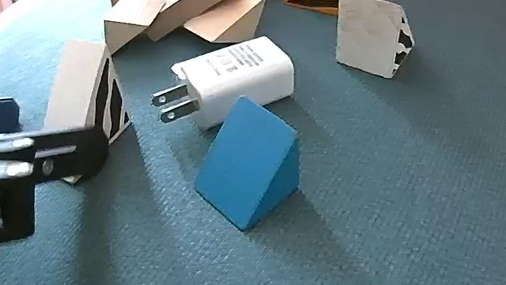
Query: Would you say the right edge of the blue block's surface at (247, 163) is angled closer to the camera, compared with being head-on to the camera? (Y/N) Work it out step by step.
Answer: Normal (right, down, forward): x=-0.54, y=-0.14, z=-0.83
Result: Y
